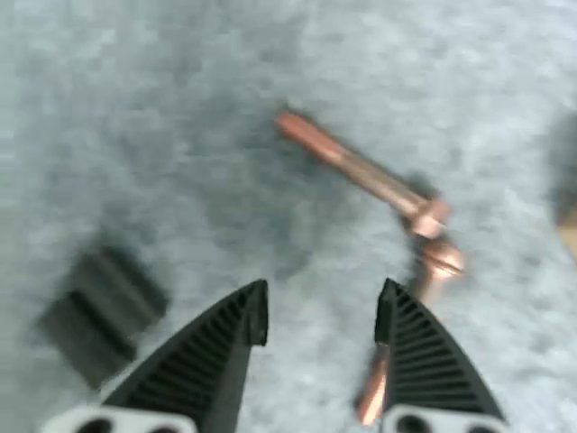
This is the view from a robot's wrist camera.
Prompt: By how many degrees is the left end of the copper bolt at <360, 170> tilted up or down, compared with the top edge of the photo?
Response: Up by 34°.

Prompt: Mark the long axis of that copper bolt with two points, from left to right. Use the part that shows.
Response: <279, 115> and <444, 227>

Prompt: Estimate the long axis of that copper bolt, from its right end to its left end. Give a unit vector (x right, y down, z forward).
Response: [-0.83, -0.56, 0.05]

